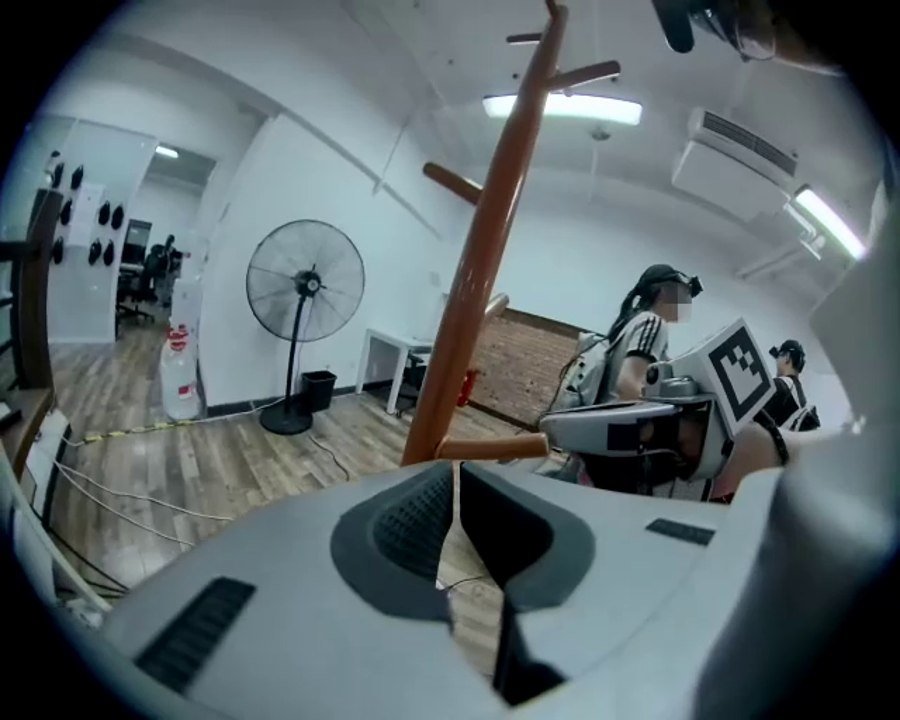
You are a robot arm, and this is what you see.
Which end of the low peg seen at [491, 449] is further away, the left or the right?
the left end
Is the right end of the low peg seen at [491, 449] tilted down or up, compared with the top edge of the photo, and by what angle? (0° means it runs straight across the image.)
2° up
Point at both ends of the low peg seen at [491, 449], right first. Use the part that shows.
[548, 445] and [435, 450]
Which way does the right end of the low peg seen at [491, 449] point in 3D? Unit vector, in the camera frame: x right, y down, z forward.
x=0.89, y=-0.18, z=-0.41
